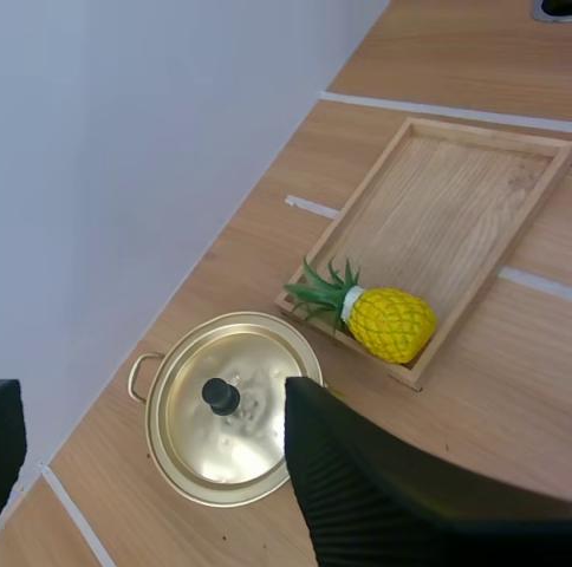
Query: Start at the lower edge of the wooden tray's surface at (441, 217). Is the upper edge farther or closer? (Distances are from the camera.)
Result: Farther.
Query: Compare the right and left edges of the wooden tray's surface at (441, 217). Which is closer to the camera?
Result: The right edge.
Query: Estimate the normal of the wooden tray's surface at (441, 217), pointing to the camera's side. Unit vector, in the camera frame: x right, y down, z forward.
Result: [-0.36, -0.46, -0.81]
